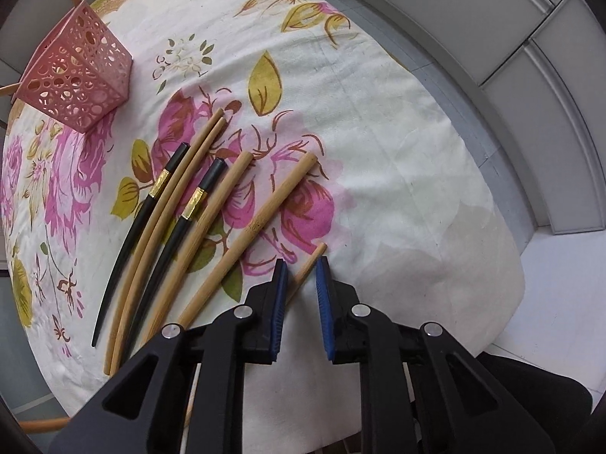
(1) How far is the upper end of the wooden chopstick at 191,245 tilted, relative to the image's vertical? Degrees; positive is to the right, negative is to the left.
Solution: 28
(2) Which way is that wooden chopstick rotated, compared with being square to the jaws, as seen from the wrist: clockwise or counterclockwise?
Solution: CW
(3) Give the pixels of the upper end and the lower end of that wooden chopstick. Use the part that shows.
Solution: 249,152 and 146,342
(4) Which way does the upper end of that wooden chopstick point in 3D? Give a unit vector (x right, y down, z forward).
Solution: [0.52, -0.85, 0.05]
